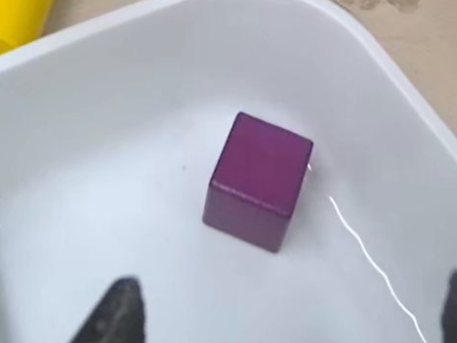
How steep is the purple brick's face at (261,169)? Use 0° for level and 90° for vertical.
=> 2 degrees
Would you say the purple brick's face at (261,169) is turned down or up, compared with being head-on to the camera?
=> up
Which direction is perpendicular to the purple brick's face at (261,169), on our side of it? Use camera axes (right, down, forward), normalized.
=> x=0.08, y=-0.44, z=-0.90
